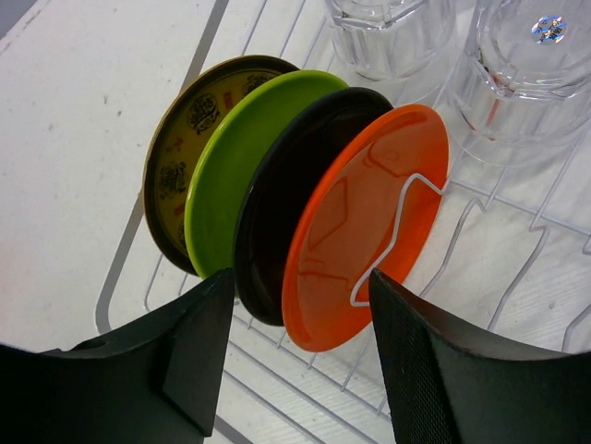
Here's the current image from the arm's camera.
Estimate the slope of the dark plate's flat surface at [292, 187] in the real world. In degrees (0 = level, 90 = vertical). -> 70 degrees.
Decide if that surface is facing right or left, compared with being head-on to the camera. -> Right.
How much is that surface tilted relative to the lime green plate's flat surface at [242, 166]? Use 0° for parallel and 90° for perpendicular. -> 5 degrees.
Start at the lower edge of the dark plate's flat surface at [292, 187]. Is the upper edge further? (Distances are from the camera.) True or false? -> False.
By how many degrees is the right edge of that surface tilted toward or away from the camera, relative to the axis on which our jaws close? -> Away from the camera by 42 degrees.
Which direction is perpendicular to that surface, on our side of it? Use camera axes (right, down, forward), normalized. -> (0.65, 0.37, -0.66)
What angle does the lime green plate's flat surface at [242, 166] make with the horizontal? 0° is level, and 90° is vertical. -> 74 degrees.
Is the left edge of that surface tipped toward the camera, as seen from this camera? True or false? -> True.
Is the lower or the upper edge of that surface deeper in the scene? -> The lower edge.
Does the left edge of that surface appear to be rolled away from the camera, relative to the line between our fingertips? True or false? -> False.
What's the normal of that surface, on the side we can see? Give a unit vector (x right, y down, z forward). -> (0.68, 0.41, -0.60)
